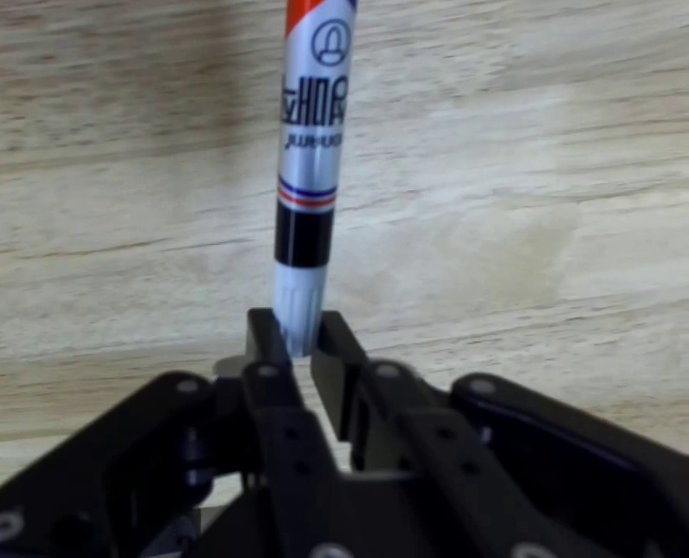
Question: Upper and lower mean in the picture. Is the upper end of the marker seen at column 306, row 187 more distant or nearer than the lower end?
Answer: Nearer

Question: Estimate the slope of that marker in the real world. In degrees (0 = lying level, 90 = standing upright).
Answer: 4°

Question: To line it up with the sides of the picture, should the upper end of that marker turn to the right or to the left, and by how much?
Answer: Turn it 6° left

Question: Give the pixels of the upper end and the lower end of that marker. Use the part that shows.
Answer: column 324, row 0 and column 290, row 355

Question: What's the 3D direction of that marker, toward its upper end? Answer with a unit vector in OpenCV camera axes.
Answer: x=0.12, y=-0.89, z=-0.44

